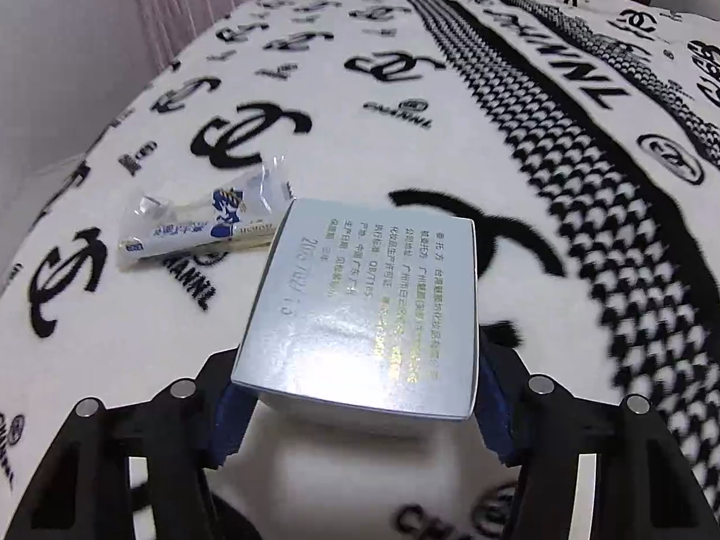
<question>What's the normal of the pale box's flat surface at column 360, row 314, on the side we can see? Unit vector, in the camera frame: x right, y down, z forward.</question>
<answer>(-0.01, -0.52, -0.85)</answer>
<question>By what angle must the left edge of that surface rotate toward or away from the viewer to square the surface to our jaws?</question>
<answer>0°</answer>
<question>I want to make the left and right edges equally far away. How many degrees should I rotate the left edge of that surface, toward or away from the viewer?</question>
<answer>0°</answer>
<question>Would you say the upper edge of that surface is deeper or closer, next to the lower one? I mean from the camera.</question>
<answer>deeper</answer>
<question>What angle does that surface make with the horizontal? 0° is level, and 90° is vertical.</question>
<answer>8°</answer>
